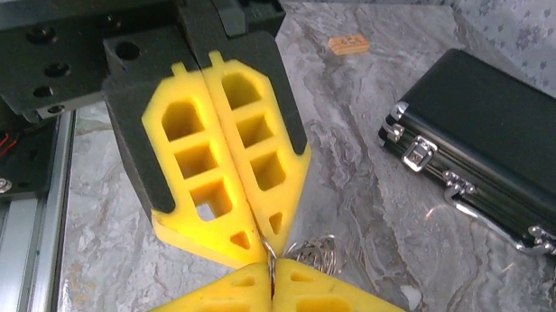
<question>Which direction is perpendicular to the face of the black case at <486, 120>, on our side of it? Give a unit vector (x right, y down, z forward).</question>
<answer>(0.17, -0.63, -0.76)</answer>
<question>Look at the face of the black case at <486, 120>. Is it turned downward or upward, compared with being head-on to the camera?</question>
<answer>upward</answer>
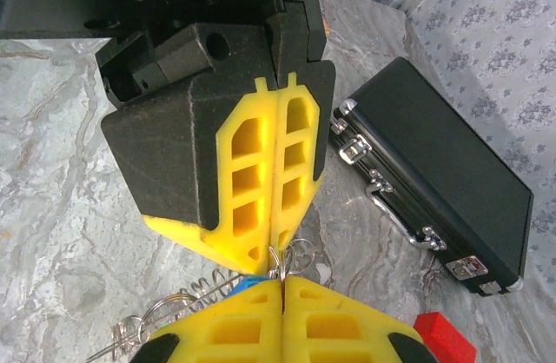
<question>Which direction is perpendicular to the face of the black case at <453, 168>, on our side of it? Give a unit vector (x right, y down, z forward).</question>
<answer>(0.45, -0.43, -0.78)</answer>
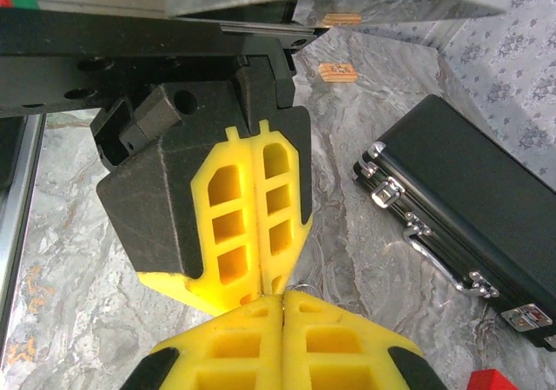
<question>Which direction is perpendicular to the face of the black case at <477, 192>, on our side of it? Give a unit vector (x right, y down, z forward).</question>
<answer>(0.32, -0.52, -0.79)</answer>
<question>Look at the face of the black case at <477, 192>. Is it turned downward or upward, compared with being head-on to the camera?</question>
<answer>upward</answer>
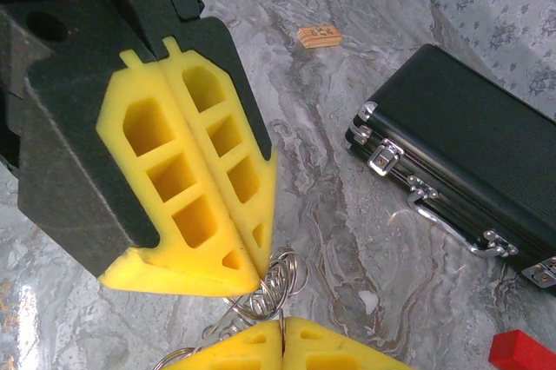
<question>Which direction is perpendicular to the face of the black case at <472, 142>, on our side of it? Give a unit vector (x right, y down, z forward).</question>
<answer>(0.22, -0.56, -0.80)</answer>
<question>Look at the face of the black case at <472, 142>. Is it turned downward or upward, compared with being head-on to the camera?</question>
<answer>upward</answer>
